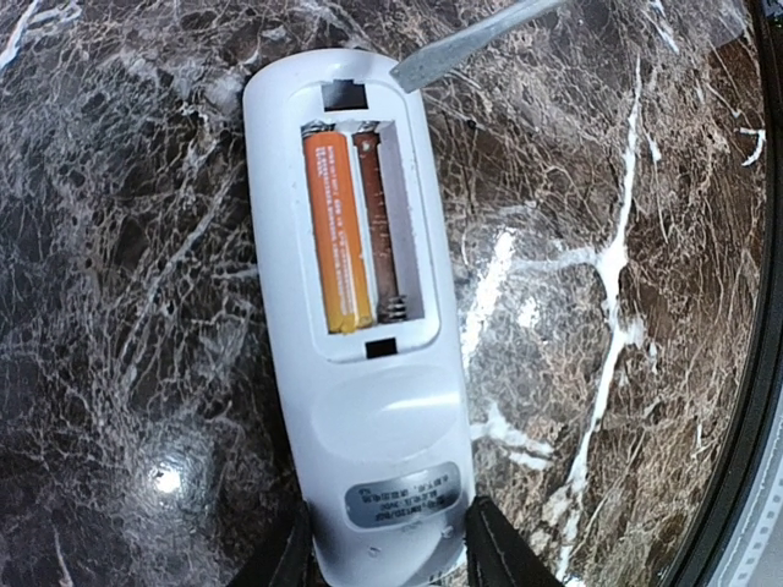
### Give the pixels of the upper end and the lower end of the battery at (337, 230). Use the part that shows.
(324, 127) and (350, 333)

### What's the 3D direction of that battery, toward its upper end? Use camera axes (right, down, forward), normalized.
[-0.13, -0.99, -0.02]

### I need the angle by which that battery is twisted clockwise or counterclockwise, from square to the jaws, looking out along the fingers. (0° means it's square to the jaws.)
counterclockwise by 7 degrees

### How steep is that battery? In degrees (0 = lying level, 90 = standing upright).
1 degree

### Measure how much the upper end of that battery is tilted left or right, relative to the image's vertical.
left by 7 degrees

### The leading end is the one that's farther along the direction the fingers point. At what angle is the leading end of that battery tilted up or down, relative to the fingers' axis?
up by 67 degrees

